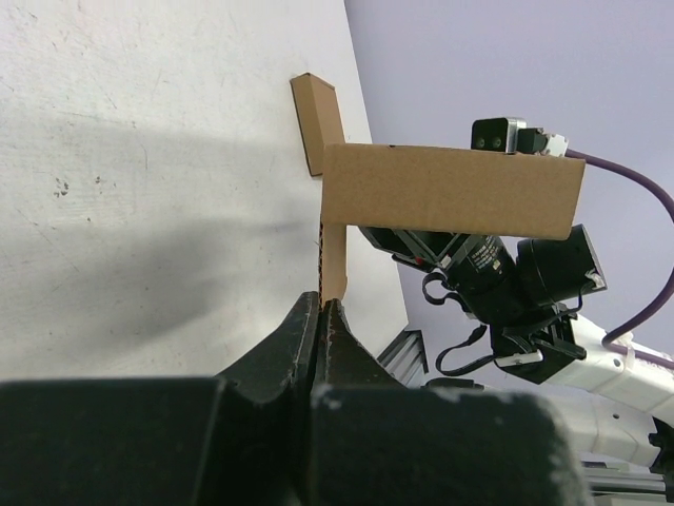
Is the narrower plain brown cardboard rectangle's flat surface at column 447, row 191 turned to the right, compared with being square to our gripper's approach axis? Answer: no
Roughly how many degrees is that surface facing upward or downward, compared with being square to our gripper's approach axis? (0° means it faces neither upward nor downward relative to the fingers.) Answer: up by 40°
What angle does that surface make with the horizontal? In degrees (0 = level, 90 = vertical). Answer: 74°
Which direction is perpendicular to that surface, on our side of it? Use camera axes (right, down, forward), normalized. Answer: (-0.13, 0.17, -0.98)
